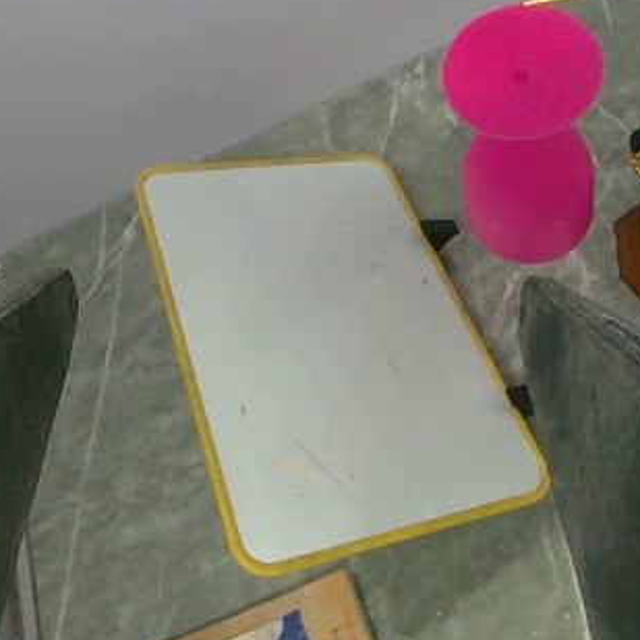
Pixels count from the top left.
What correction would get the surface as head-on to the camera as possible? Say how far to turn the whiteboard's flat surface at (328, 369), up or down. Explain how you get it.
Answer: Normal (right, down, forward): (0.27, -0.56, -0.79)
Result: turn it 32° down
